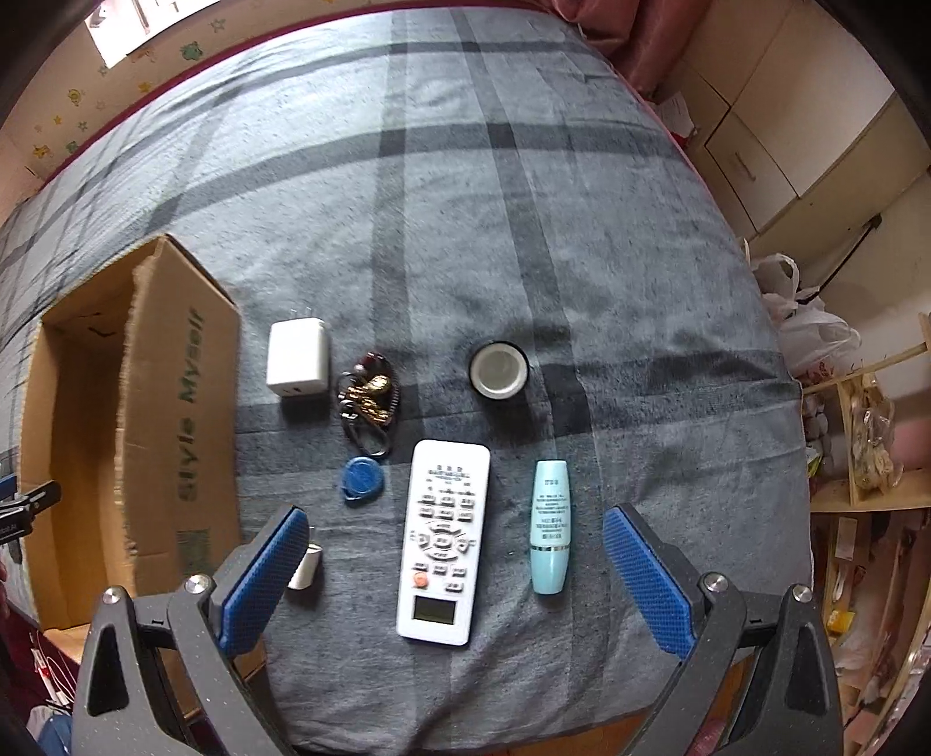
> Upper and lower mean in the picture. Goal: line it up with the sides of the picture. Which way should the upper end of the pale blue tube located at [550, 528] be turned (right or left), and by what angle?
Turn it 2 deg left.
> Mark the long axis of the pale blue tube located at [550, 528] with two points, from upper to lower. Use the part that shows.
[551, 460] and [547, 595]
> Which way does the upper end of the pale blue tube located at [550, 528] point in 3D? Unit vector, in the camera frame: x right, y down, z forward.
(0.02, -0.95, 0.30)
